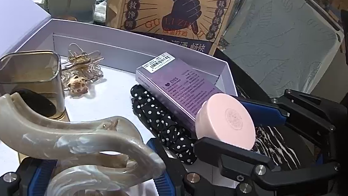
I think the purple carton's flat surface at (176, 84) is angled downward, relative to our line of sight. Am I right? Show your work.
Normal (right, down, forward): (0.19, -0.63, -0.75)
Result: no
